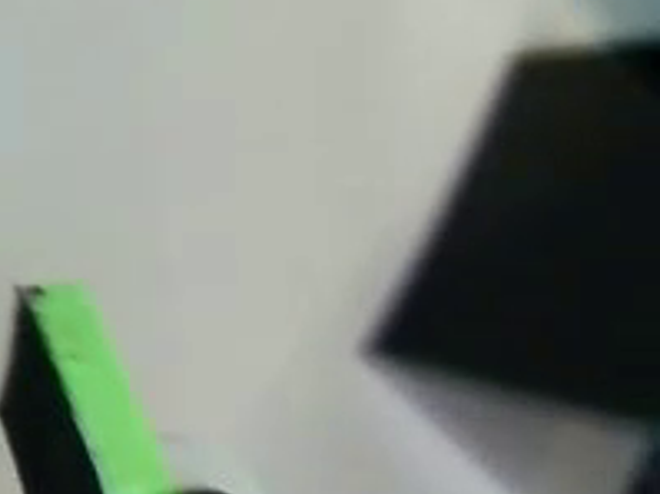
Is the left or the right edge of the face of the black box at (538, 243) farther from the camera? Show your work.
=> Normal (right, down, forward): x=-0.62, y=-0.51, z=-0.60
Result: The left edge
